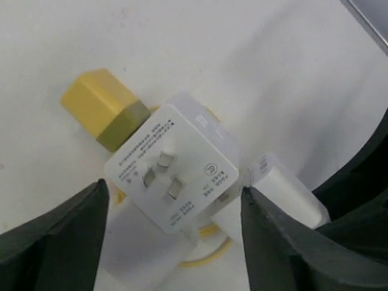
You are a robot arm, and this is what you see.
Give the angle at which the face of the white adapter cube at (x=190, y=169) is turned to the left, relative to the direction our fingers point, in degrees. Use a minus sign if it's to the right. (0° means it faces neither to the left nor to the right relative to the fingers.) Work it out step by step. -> Normal (right, down, forward): x=-0.07, y=0.24, z=-0.97
Fingers: x=0.00, y=-0.77, z=0.64
Result: 5
